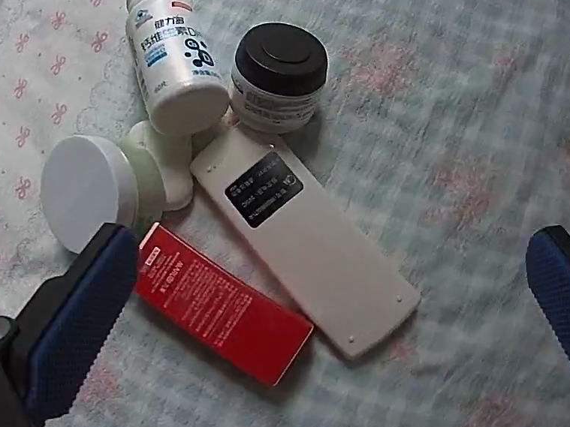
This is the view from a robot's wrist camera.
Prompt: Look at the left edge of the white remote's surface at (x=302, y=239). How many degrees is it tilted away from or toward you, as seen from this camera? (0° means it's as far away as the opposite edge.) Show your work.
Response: Normal (right, down, forward): x=-0.07, y=-0.05, z=-1.00
Result: 2 deg away from me

